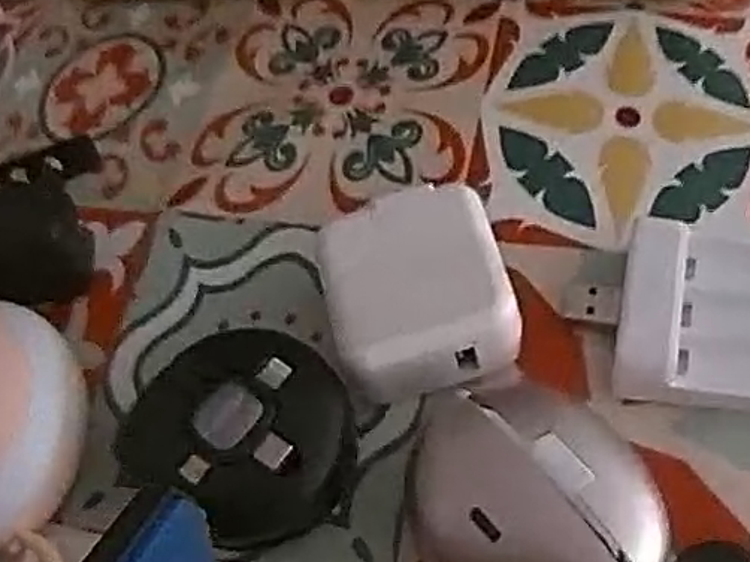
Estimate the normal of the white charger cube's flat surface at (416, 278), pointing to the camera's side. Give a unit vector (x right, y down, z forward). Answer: (-0.20, -0.48, -0.85)
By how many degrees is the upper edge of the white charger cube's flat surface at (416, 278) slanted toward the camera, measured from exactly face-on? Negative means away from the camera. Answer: -29
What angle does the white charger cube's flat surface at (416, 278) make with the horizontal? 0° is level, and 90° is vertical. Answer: 3 degrees.
